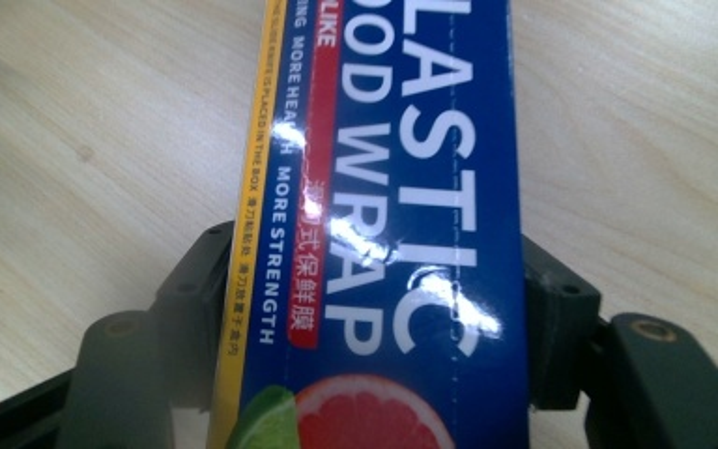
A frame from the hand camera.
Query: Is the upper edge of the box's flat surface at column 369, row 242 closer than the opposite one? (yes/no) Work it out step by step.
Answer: Normal (right, down, forward): [0.06, -0.23, -0.97]
Result: no
